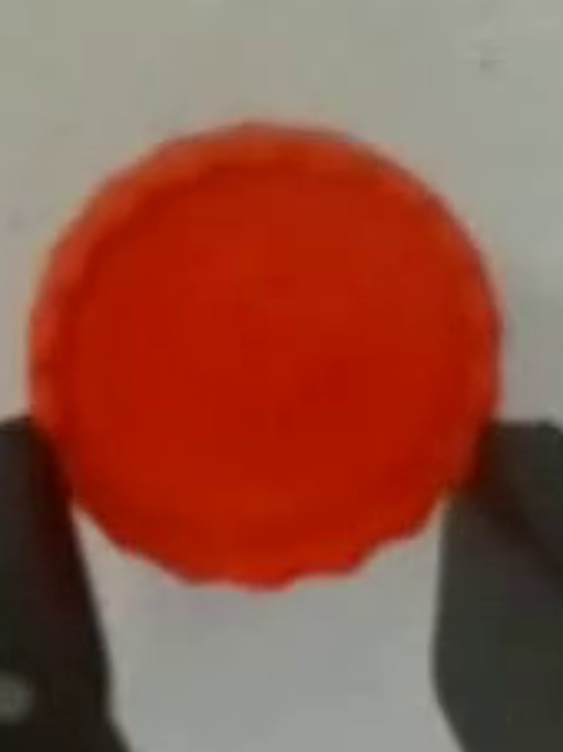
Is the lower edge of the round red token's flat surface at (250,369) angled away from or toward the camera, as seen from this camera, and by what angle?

9° away

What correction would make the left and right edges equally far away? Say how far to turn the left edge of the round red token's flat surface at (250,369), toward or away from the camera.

turn it 4° away from the camera

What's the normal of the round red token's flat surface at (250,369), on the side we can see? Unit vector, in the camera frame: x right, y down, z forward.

x=0.08, y=0.15, z=-0.98

